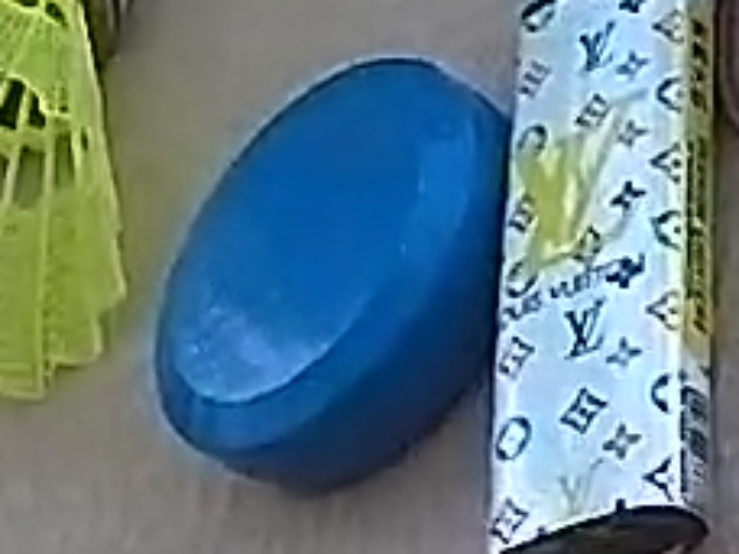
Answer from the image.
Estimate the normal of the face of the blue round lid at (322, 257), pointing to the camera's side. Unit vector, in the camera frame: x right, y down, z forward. (-0.68, -0.46, -0.57)
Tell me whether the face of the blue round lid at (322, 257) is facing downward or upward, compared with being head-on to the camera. Up
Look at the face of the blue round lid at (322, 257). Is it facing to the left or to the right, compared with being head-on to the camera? Left
